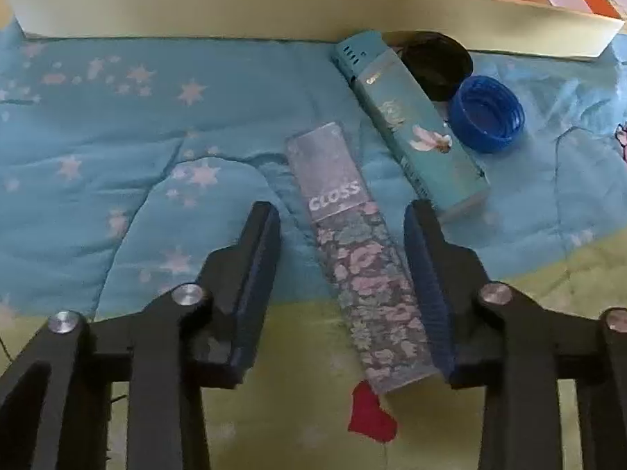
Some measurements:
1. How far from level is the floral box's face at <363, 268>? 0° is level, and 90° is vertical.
23 degrees
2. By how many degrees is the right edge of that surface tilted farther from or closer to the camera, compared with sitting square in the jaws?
11 degrees closer
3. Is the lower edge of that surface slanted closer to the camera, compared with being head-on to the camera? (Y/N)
Y
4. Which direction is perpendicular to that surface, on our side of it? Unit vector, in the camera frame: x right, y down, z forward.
x=-0.25, y=-0.32, z=-0.91
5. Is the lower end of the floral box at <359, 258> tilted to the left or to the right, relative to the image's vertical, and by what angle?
22 degrees right
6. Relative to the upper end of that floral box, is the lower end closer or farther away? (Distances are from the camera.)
Closer
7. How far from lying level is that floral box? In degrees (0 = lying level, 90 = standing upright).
6 degrees
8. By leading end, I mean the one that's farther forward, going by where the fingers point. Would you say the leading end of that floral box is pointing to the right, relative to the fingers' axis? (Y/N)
N
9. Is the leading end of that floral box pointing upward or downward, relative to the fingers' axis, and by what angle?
34 degrees up
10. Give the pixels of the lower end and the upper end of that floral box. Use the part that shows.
<411, 384> and <310, 130>
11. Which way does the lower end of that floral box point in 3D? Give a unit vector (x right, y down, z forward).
x=0.29, y=0.88, z=-0.39
